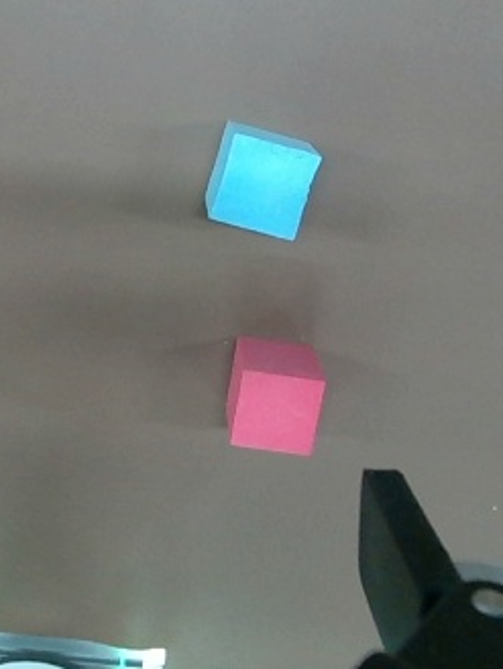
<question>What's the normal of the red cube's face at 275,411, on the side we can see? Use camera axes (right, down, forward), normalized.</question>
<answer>[0.07, 0.39, -0.92]</answer>
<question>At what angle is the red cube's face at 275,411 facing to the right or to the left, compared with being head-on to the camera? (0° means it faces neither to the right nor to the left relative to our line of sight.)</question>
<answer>6 deg to the right</answer>
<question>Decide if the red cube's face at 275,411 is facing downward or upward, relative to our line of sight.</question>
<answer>downward</answer>
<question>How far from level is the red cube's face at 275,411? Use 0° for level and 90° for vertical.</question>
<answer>0 deg</answer>
